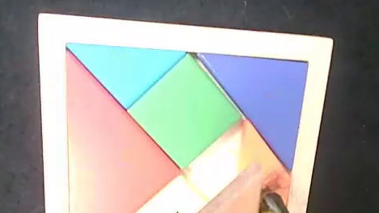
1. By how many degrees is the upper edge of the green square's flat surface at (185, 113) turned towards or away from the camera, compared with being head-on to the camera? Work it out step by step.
Normal (right, down, forward): x=0.02, y=0.08, z=-1.00
Result: 6 degrees towards
